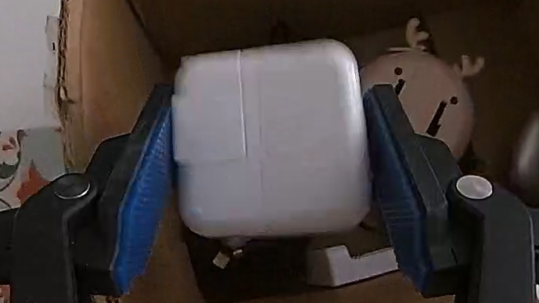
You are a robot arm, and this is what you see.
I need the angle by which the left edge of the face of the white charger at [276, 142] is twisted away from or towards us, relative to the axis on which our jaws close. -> Away by 5°.
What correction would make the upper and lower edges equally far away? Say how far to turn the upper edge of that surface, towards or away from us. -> Turn it towards us by 12°.
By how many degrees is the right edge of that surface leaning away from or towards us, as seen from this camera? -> Towards by 4°.
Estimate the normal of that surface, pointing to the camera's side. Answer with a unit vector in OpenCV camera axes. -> x=-0.08, y=-0.19, z=-0.98
